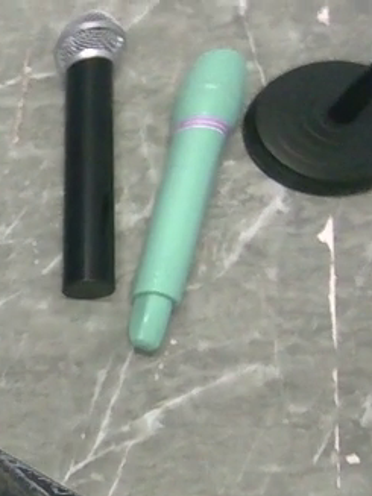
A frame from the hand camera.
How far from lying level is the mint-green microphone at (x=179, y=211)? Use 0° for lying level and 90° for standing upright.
4 degrees.

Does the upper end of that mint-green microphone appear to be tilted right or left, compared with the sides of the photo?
Right.

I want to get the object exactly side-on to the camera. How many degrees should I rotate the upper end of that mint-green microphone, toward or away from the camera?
Turn it toward the camera by 30 degrees.

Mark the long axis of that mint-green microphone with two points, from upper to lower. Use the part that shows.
(x=222, y=50) and (x=141, y=352)

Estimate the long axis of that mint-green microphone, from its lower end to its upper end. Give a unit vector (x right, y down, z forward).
(0.17, -0.88, 0.45)

